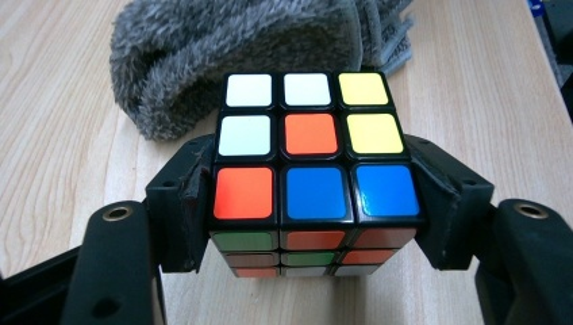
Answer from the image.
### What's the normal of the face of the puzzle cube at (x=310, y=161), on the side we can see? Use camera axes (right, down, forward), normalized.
[-0.02, -0.42, -0.91]

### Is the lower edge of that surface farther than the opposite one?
No.

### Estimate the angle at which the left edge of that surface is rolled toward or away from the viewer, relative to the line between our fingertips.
Away by 1°.

